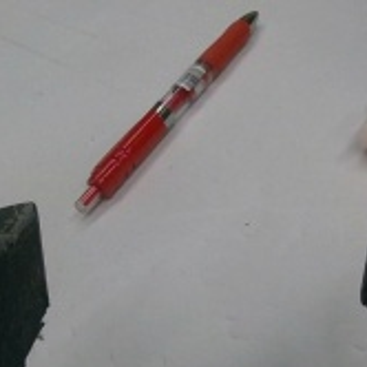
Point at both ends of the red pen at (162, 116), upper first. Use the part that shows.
(256, 13) and (77, 210)
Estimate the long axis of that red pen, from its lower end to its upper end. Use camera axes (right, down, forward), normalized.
(0.53, -0.66, 0.53)
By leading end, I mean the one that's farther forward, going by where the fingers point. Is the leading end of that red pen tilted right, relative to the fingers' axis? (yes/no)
Yes.
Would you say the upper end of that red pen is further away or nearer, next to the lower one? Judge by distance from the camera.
Further away.
